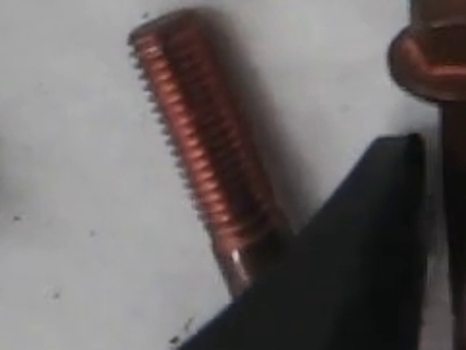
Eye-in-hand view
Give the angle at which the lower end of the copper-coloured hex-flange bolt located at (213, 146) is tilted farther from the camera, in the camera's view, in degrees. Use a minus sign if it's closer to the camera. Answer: 15
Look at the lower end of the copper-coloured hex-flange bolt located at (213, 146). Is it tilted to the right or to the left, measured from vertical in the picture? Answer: right
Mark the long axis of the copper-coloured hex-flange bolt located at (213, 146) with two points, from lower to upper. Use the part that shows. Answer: (265, 280) and (162, 17)
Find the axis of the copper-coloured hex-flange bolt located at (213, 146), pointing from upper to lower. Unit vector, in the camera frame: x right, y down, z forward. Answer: (0.38, 0.88, 0.29)
